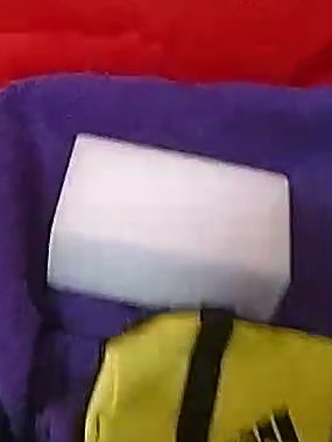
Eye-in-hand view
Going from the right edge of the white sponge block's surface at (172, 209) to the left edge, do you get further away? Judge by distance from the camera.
no
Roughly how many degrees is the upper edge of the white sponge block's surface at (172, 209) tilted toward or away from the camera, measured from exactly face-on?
38 degrees away from the camera
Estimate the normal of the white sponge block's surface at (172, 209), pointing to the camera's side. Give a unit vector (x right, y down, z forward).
(0.18, -0.59, -0.78)
